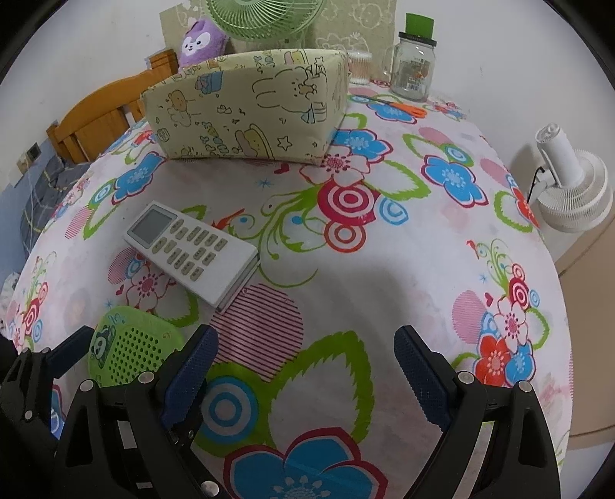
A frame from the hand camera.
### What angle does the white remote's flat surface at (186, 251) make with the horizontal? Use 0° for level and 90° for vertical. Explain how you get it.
Normal (right, down, forward): [-0.02, -0.59, -0.81]
Up: [-0.02, -0.57, -0.82]
Result: 1 degree

